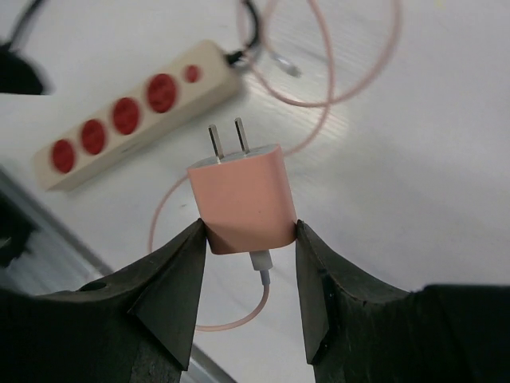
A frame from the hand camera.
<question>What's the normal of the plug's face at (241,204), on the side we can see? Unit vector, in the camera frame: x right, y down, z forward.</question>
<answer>x=-0.20, y=0.27, z=-0.94</answer>
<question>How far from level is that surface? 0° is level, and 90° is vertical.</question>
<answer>17 degrees</answer>
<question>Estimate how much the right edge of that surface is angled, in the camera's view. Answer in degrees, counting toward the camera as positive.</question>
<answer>15</answer>
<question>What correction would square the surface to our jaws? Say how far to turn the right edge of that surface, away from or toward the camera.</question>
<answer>turn it 10 degrees away from the camera</answer>
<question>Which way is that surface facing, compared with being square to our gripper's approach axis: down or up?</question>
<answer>up</answer>
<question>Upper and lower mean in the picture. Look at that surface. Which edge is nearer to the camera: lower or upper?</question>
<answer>upper</answer>
